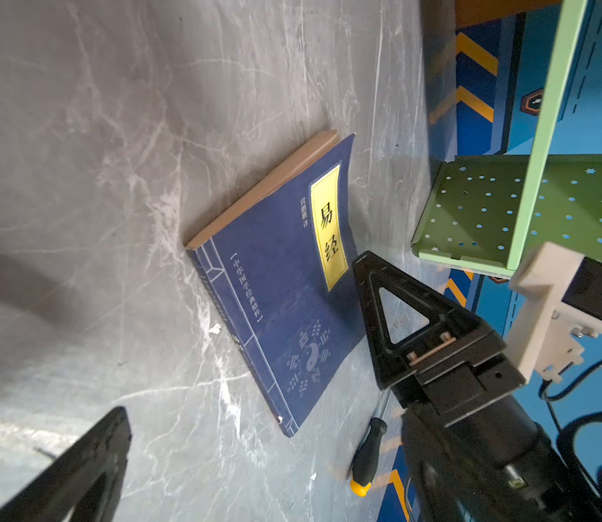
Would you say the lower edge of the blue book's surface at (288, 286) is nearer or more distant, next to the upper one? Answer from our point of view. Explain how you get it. Normal (right, down, forward): x=0.79, y=0.24, z=-0.56
Result: more distant
